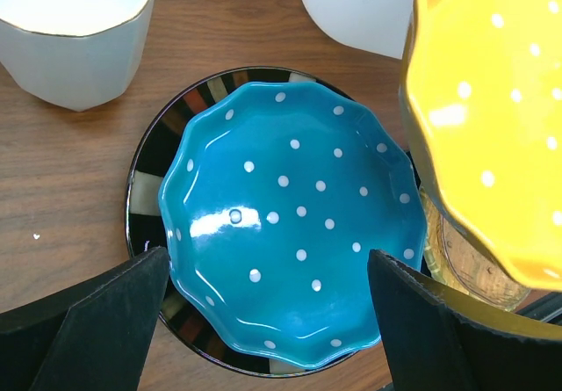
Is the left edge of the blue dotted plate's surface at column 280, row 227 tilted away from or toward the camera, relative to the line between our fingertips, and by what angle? Toward by 21°.
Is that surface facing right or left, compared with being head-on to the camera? Right.
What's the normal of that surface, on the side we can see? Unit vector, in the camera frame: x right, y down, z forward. (0.35, -0.21, -0.91)
